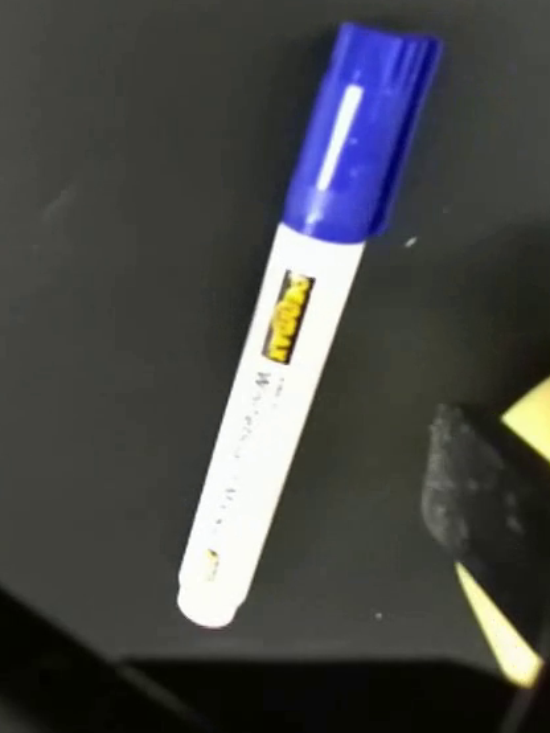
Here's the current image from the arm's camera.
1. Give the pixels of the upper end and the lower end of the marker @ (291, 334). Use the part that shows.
(386, 28) and (200, 624)
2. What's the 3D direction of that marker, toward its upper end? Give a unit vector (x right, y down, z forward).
(0.26, -0.87, -0.43)
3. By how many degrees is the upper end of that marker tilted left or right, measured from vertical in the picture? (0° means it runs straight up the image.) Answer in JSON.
{"direction": "right", "degrees": 17}
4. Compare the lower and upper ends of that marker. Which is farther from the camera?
the lower end
